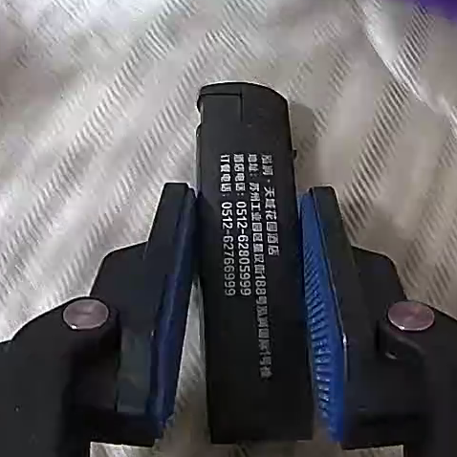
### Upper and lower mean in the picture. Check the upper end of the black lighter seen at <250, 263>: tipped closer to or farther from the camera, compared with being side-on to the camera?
farther from the camera

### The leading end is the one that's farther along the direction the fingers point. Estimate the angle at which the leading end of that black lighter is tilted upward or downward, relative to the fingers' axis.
44 degrees upward

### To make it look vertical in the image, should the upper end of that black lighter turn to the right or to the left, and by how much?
turn it 4 degrees to the right

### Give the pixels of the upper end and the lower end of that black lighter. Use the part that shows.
<239, 82> and <263, 443>

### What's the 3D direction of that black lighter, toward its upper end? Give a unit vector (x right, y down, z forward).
[-0.05, -0.97, 0.24]

